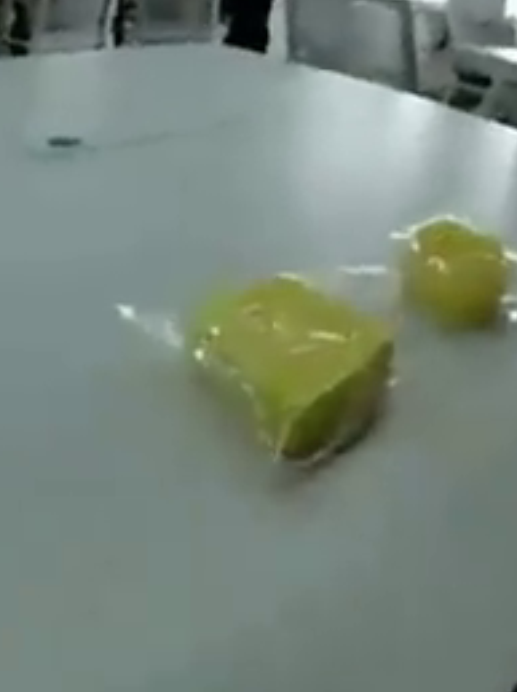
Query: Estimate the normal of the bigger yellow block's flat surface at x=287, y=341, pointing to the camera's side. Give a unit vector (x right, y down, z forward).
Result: [0.15, -0.72, -0.68]
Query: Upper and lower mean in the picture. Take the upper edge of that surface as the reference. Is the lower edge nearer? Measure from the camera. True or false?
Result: true
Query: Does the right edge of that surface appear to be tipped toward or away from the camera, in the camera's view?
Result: away from the camera
